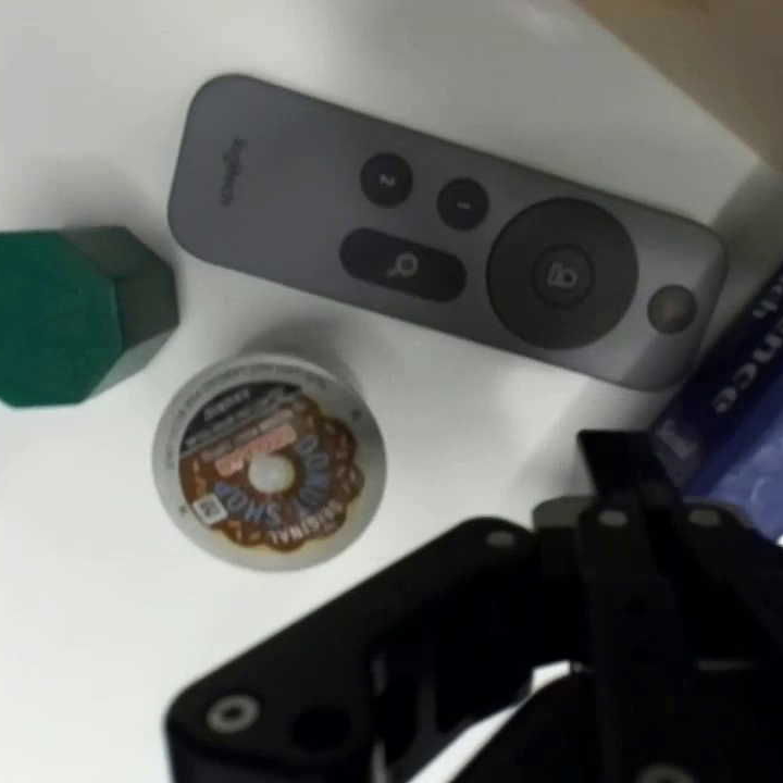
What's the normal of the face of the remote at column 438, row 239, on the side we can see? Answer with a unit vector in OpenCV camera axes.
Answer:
[-0.06, 0.25, -0.97]
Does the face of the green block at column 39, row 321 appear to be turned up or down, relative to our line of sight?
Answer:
down
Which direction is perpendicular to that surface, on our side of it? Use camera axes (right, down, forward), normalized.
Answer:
[0.00, 0.24, -0.97]
